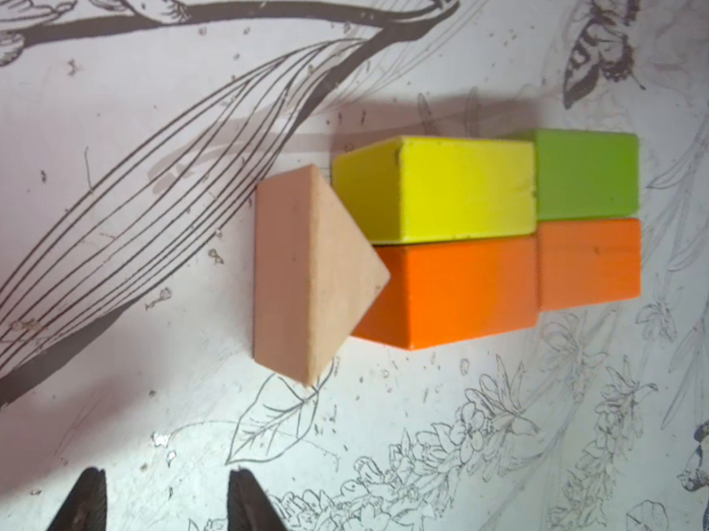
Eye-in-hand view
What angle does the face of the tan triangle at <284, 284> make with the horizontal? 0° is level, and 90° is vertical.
86°
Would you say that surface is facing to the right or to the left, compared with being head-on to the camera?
To the left
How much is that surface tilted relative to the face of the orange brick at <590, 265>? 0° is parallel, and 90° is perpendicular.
86°
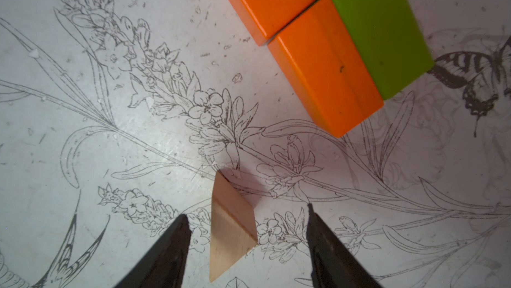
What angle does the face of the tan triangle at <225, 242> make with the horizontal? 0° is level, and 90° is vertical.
5°
